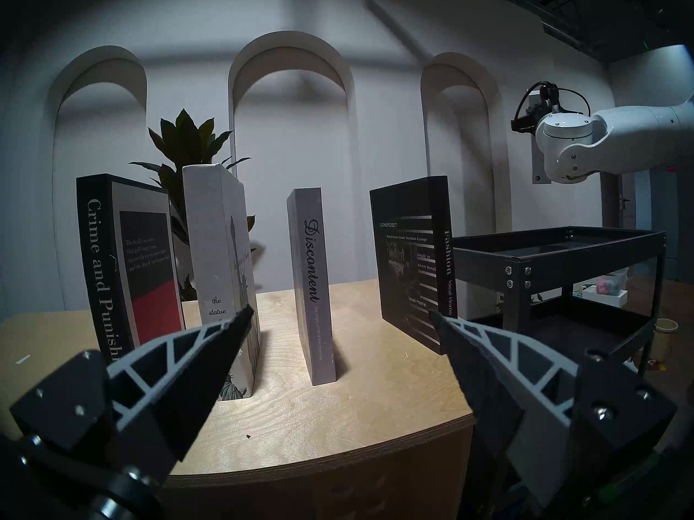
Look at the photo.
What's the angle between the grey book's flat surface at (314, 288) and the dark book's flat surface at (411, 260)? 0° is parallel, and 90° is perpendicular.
81°
